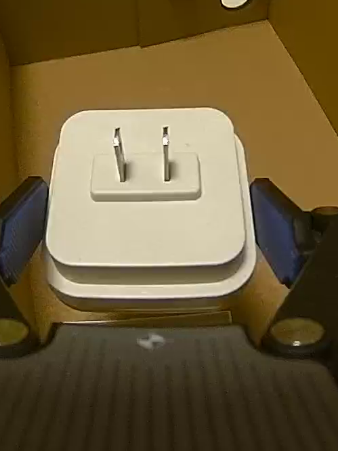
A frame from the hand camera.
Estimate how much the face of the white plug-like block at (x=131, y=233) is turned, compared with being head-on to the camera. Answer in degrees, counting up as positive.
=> 28
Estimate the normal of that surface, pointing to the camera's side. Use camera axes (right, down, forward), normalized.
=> x=-0.05, y=-0.49, z=-0.87
